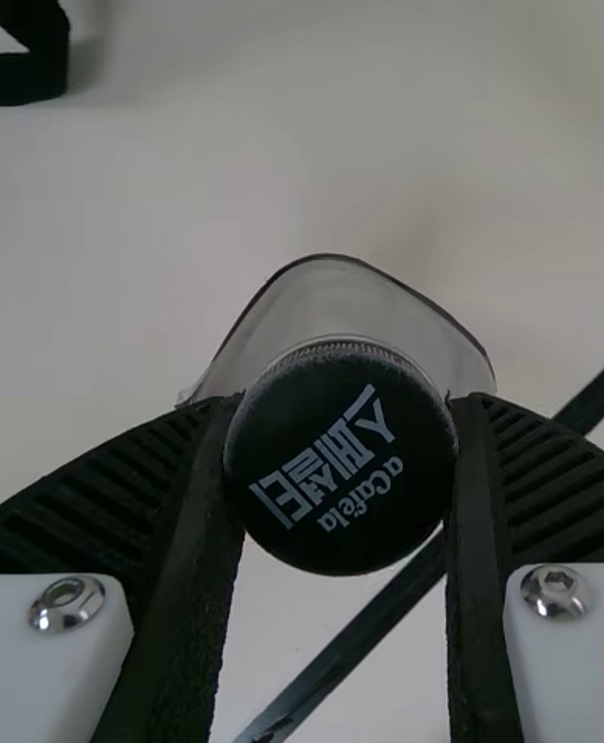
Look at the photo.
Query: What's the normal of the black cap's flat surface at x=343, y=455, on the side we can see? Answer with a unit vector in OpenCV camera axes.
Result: [-0.12, 0.20, -0.97]
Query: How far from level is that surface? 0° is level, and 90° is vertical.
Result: 15°
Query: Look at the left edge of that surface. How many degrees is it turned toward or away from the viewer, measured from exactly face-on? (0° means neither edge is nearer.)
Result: Away from the viewer by 3°
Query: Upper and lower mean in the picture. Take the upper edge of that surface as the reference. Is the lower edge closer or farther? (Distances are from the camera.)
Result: Farther
